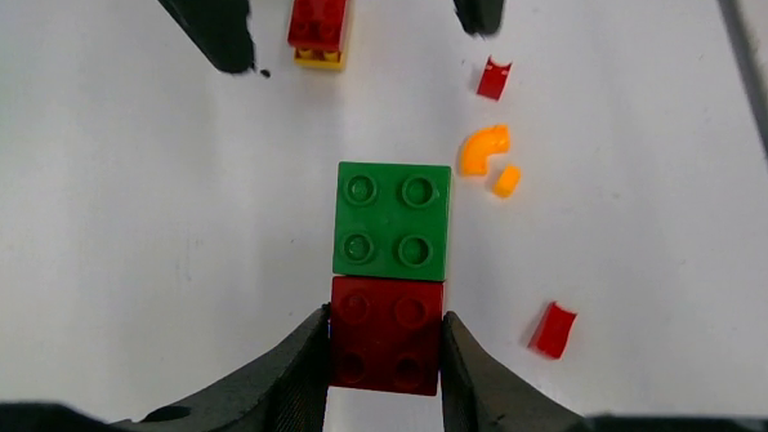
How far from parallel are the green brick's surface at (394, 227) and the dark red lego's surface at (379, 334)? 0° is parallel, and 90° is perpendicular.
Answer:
3 degrees.
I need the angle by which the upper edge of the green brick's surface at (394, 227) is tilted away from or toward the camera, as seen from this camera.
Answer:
Away from the camera by 3 degrees.
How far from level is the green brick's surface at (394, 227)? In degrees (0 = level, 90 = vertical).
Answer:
17 degrees.
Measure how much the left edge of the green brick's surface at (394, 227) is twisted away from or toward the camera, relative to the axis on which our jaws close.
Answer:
Away from the camera by 8 degrees.
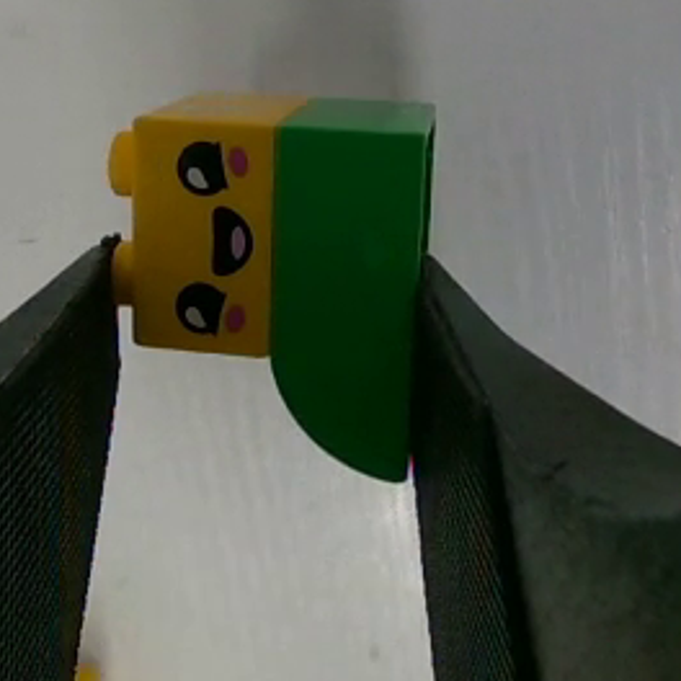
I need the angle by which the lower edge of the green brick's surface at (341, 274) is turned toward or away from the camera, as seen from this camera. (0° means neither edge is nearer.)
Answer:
Away from the camera by 15 degrees.
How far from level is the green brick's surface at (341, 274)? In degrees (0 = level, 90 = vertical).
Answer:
4 degrees.
